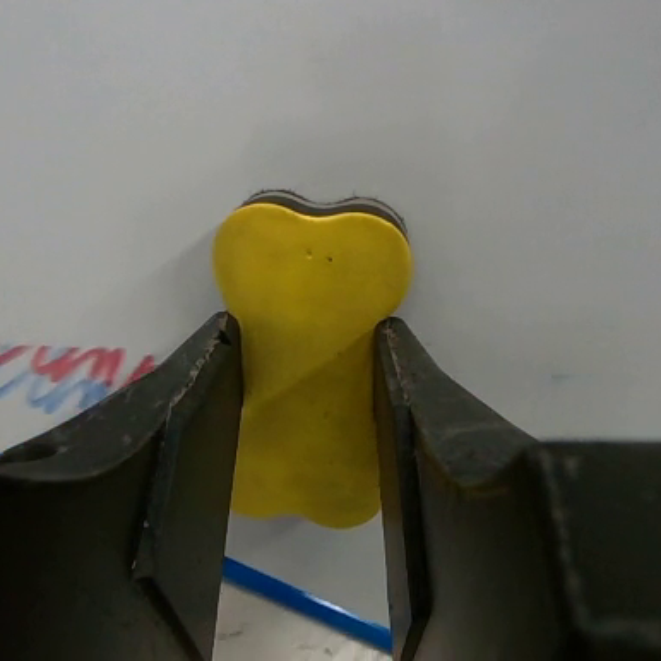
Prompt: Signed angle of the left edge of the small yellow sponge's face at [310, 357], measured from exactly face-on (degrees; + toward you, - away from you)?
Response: -5

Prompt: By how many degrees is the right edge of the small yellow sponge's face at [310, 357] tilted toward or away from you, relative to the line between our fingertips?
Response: toward me by 2°

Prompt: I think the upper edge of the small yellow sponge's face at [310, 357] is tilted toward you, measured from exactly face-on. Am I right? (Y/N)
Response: Y

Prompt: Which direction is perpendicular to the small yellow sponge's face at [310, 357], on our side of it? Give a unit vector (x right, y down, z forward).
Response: (-0.05, 0.36, -0.93)

